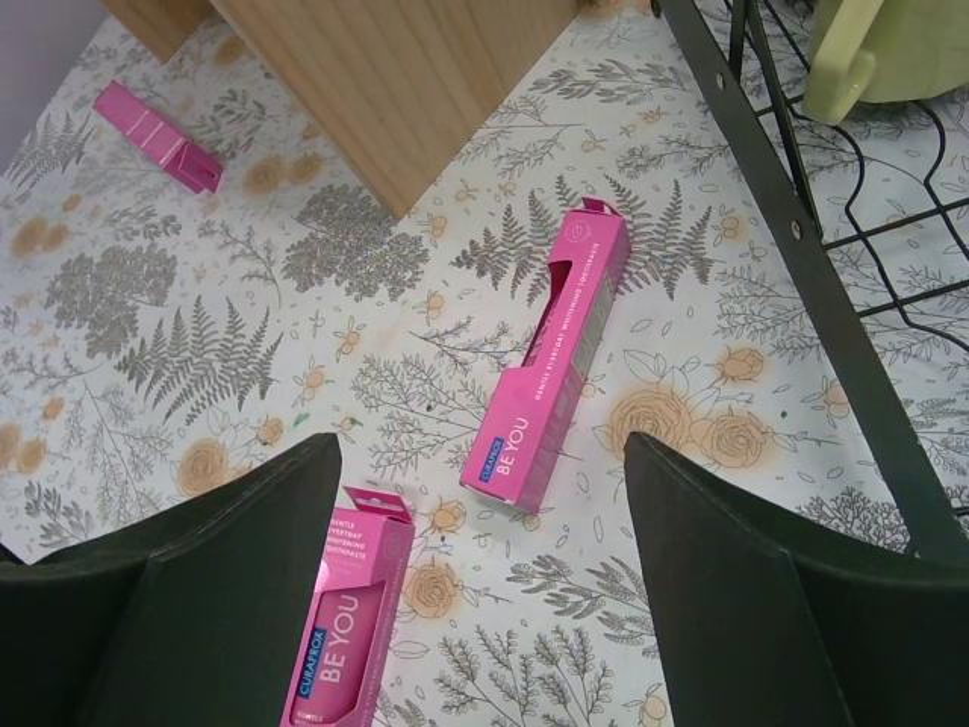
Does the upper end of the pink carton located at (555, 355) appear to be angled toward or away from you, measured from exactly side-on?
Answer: Away
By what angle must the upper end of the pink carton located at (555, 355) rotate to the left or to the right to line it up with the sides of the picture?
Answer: Turn it 21 degrees left
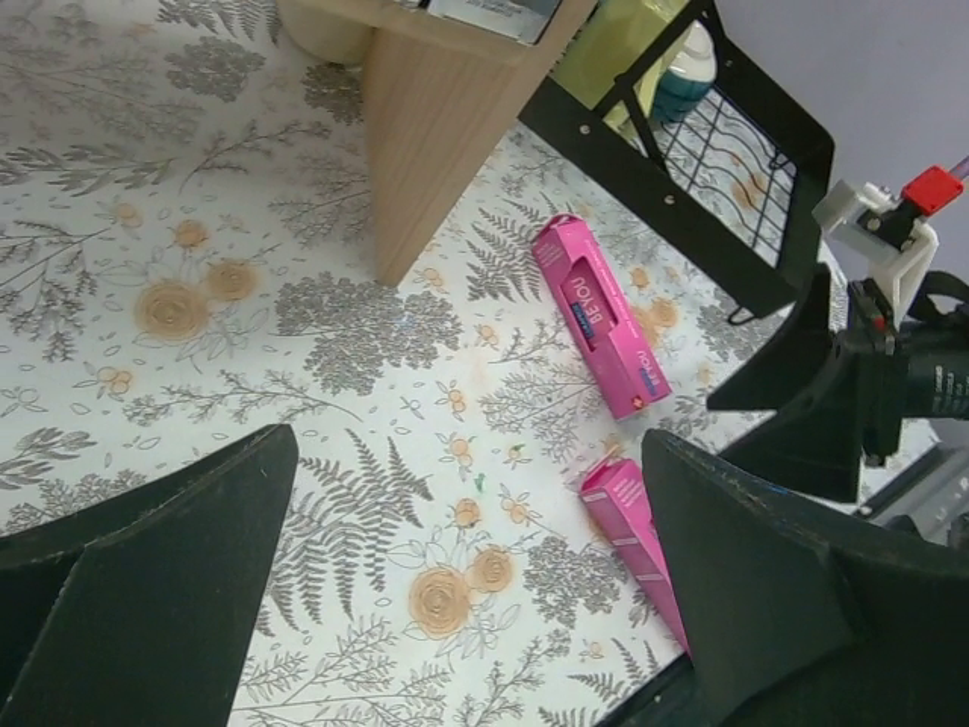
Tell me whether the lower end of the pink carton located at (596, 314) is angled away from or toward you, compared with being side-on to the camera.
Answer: Toward
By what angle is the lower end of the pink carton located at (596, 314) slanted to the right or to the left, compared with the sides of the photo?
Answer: 28 degrees right
